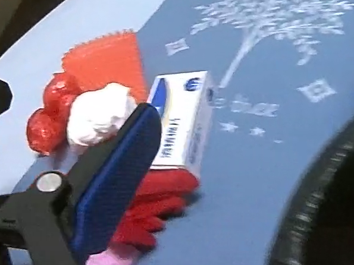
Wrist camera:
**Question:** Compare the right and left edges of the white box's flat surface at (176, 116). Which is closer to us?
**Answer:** the right edge

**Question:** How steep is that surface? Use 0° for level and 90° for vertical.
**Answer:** 3 degrees

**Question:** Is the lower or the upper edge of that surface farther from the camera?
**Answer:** the upper edge

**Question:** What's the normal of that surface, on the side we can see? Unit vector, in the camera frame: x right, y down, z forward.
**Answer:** [-0.41, -0.59, -0.70]

